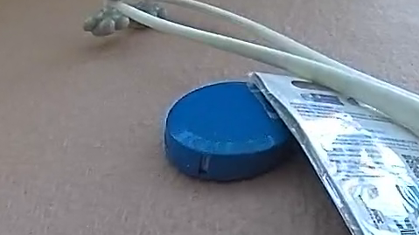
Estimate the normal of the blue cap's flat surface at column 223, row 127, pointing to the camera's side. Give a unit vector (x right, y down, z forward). (0.01, -0.82, -0.58)
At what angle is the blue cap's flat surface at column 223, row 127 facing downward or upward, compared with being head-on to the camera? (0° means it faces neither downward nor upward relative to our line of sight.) up by 53 degrees
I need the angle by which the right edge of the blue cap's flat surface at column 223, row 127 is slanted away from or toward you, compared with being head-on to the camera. away by 3 degrees
